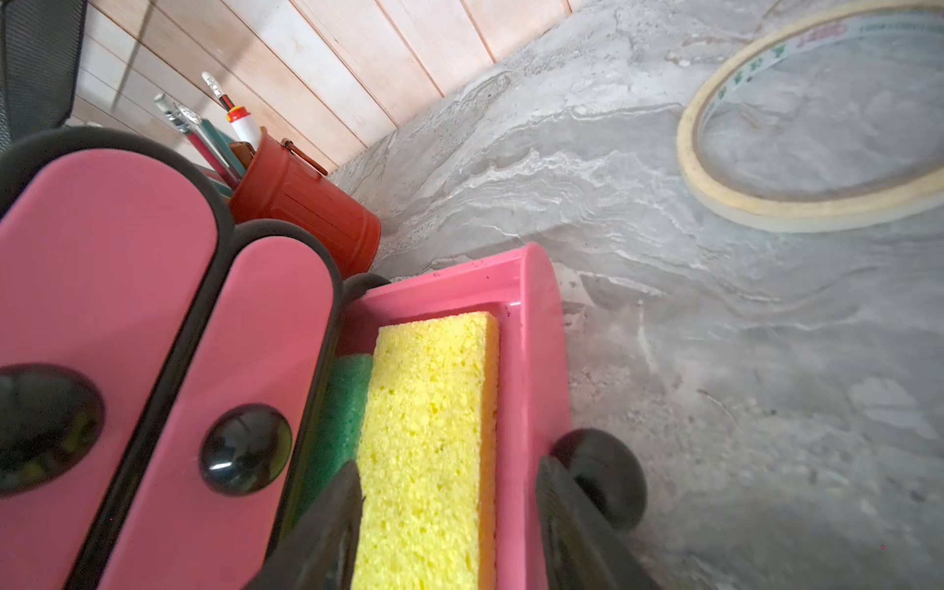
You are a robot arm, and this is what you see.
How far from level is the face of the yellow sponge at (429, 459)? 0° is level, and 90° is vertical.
6°.

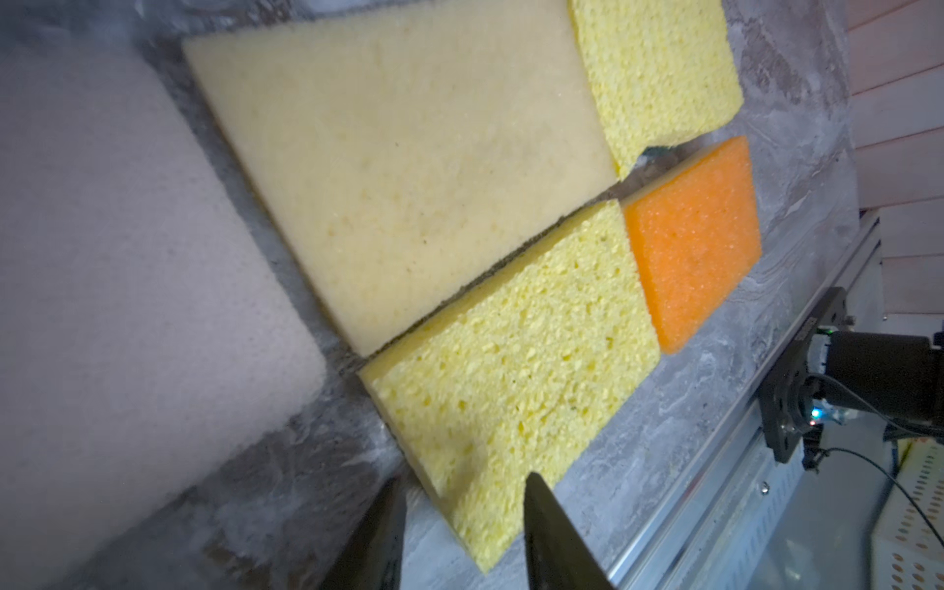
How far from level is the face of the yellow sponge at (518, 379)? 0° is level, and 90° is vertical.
2°.

